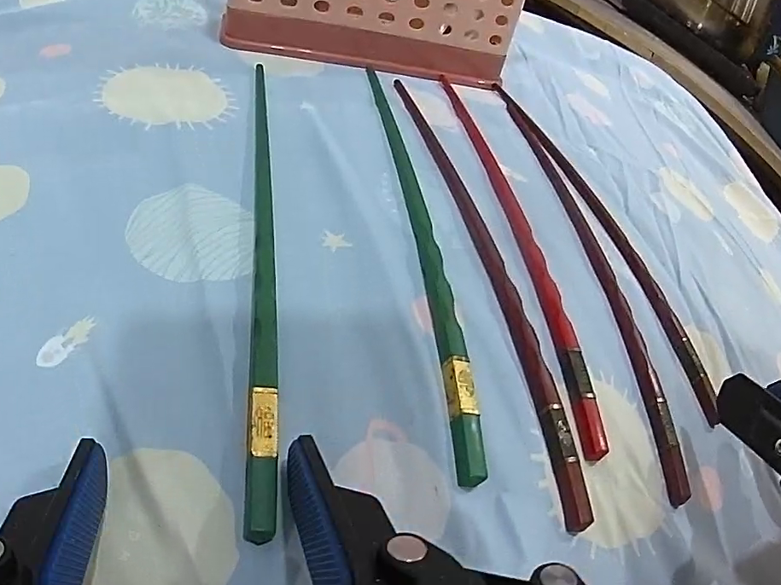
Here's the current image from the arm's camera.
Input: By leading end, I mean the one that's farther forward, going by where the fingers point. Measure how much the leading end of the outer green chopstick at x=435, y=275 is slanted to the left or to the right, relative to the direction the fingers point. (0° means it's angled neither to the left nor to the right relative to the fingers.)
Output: 8° to the right
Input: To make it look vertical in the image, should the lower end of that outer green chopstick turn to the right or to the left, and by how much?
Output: Turn it 14° to the left
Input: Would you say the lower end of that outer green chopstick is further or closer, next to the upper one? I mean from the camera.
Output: Closer
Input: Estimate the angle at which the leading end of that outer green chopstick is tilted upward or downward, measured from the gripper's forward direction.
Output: 36° upward
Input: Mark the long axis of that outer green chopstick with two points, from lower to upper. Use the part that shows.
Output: x=474, y=486 and x=368, y=69
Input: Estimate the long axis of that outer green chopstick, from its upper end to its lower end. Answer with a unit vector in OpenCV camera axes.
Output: (0.13, 0.75, -0.65)
